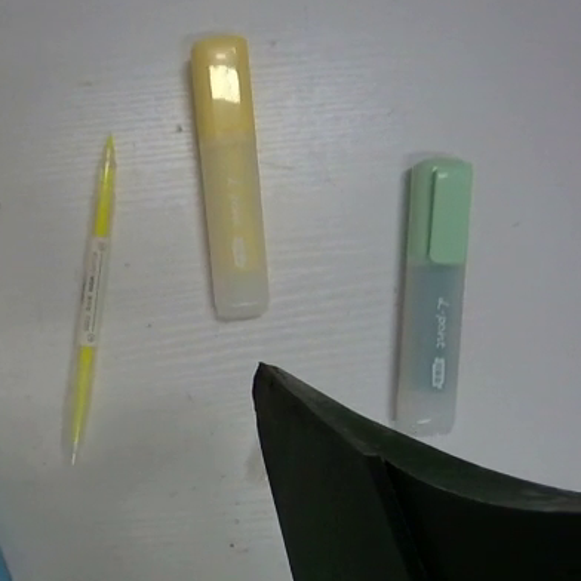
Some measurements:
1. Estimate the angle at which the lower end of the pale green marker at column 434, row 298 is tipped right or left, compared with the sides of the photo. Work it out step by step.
Ends: lower column 426, row 436; upper column 442, row 158
Result: 3 deg left
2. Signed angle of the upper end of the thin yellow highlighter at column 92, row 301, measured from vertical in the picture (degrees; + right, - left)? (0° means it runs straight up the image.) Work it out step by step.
Ends: upper column 113, row 137; lower column 71, row 464
Result: 7
